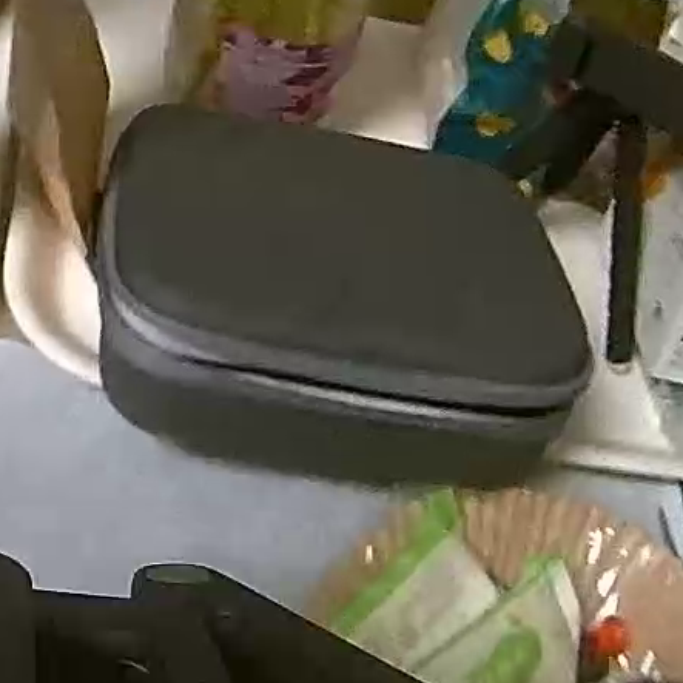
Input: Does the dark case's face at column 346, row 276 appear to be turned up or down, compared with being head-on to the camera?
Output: up
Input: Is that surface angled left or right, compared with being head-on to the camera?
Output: right
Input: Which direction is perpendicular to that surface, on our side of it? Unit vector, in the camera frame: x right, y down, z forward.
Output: x=0.28, y=-0.69, z=-0.66
